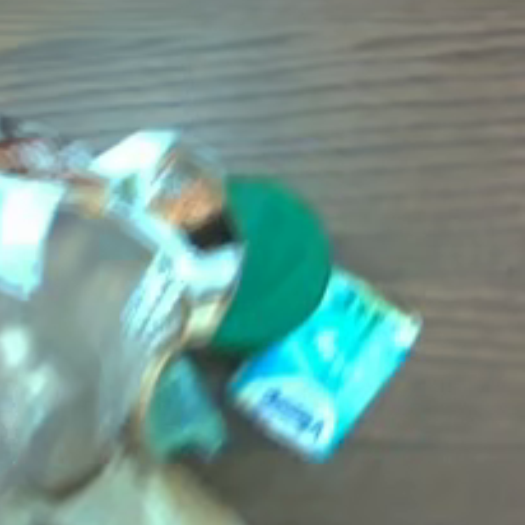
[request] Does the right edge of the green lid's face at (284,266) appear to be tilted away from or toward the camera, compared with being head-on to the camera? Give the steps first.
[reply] Normal (right, down, forward): [0.15, -0.05, -0.99]
Result: Away from the camera.
